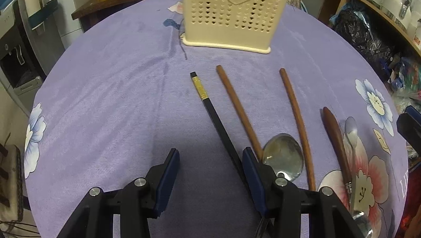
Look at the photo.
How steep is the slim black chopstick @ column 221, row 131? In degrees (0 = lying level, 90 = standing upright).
1°
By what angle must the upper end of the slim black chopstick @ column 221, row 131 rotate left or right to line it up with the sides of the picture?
turn it 26° right
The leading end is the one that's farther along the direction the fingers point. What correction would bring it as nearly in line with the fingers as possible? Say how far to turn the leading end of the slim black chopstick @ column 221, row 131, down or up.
turn it 42° down
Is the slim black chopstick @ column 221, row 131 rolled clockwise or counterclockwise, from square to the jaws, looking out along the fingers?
counterclockwise
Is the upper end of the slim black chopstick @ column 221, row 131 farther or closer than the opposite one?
farther
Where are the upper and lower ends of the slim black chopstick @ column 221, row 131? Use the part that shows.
column 192, row 72 and column 250, row 190
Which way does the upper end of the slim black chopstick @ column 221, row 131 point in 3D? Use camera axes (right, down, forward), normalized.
[-0.38, -0.81, 0.45]
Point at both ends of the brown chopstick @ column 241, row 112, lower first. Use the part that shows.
column 263, row 160 and column 217, row 65
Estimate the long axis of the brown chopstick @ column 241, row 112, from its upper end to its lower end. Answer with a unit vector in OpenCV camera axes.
[0.30, 0.83, -0.48]
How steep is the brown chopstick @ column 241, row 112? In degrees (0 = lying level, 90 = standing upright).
0°
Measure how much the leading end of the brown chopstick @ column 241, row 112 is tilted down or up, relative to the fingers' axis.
41° up
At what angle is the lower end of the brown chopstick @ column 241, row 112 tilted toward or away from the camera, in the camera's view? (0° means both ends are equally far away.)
29° toward the camera
